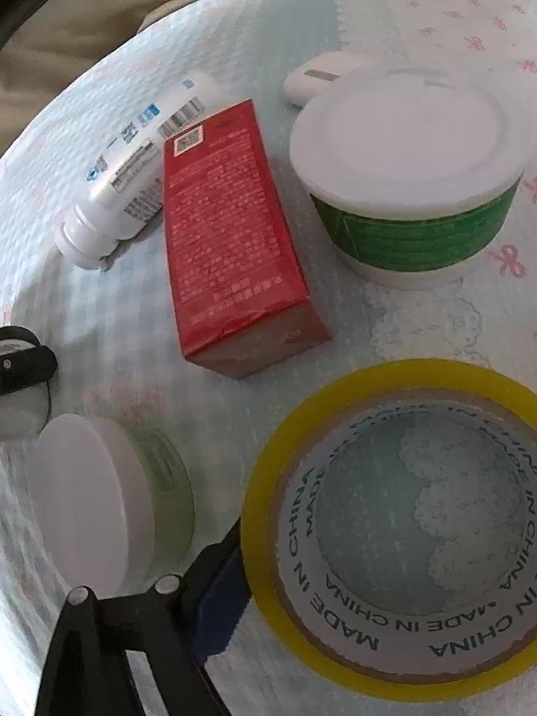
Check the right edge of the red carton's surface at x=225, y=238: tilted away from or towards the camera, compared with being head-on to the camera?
Towards the camera.
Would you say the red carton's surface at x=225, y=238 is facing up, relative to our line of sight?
Yep.
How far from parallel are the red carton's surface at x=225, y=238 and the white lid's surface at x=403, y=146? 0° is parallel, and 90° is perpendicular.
7°.
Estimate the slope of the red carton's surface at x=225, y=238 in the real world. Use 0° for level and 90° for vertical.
3°.
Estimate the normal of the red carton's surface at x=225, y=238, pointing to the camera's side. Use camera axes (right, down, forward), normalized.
(-0.37, -0.23, -0.90)
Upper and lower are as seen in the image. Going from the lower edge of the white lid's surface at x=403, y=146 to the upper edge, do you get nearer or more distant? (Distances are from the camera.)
More distant.
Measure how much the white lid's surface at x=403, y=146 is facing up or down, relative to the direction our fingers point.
15° up.
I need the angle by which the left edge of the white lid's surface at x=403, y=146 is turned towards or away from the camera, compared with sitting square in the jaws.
0°.
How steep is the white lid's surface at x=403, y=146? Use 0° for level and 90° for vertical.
5°.
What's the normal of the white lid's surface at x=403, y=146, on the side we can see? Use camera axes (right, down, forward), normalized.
(-0.40, -0.12, -0.91)
